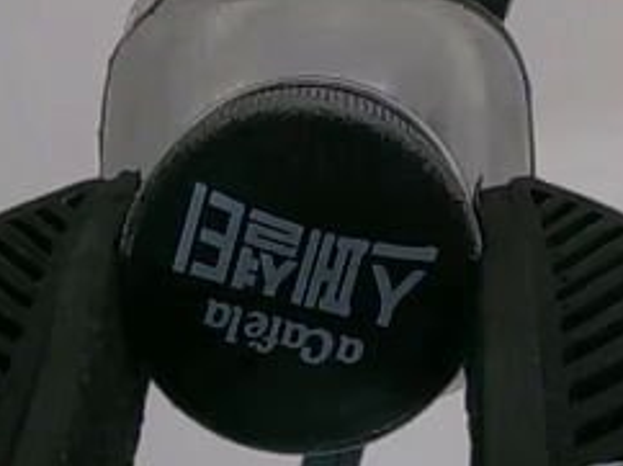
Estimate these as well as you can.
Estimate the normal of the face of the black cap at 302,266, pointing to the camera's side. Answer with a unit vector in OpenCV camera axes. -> (-0.09, 0.22, -0.97)
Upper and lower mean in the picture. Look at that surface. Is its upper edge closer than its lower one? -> Yep
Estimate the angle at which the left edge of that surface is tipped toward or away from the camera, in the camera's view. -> Away by 6 deg
